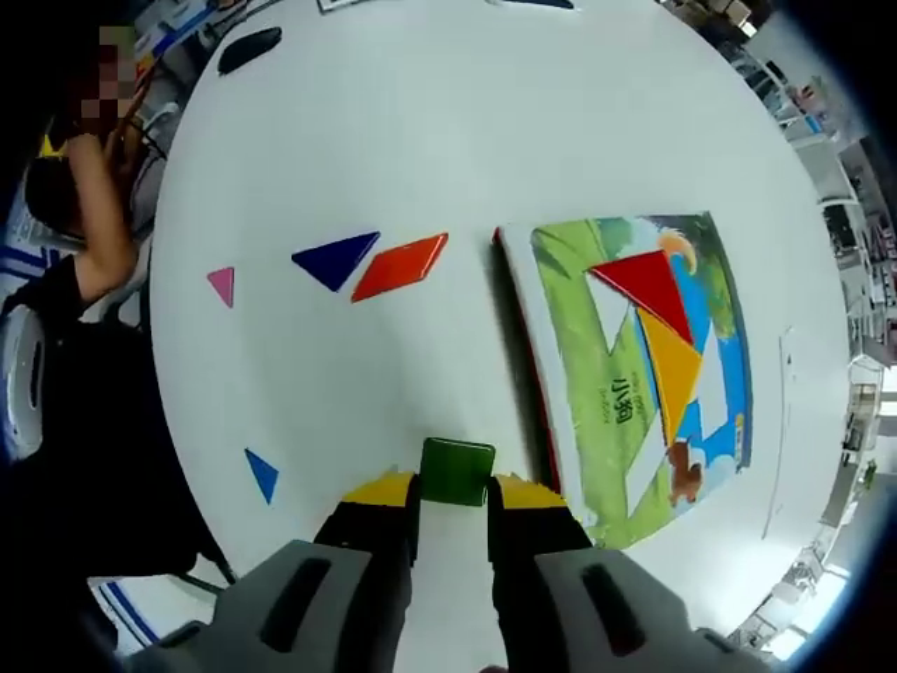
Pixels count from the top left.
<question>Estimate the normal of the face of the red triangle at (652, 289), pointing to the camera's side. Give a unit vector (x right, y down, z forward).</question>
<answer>(-0.01, -0.09, -1.00)</answer>
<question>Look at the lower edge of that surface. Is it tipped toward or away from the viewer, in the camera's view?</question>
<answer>toward the viewer</answer>
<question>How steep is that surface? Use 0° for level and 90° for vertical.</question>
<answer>2 degrees</answer>
